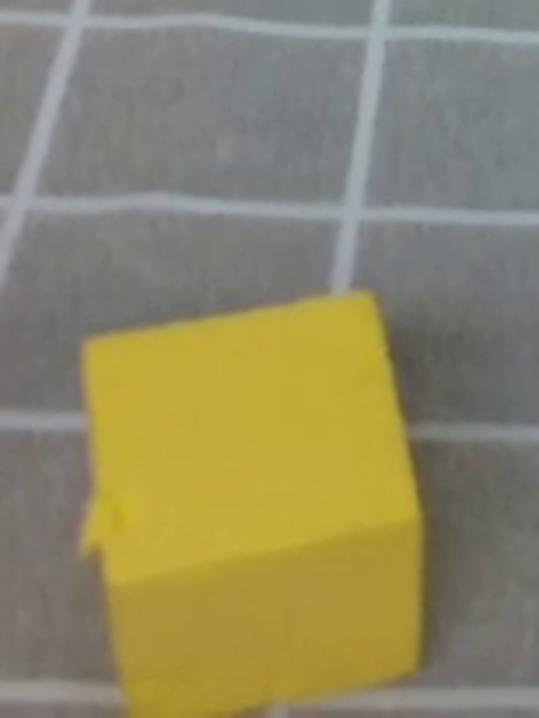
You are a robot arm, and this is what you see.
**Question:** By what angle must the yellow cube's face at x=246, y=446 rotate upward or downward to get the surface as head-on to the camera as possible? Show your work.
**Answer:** Normal (right, down, forward): (-0.05, -0.59, -0.80)
Result: turn it 34 deg downward

